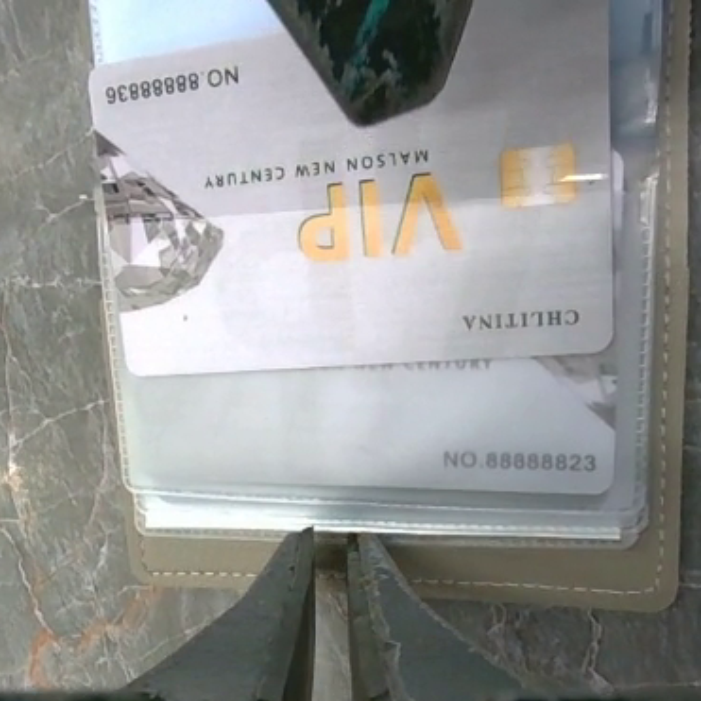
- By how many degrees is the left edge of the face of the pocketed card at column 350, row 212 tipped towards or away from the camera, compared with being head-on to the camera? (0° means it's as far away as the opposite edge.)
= Away from the camera by 15 degrees
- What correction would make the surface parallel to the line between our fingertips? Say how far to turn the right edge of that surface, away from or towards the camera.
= Turn it away from the camera by 15 degrees
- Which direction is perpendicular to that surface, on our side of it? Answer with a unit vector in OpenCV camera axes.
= [-0.25, 0.04, -0.97]
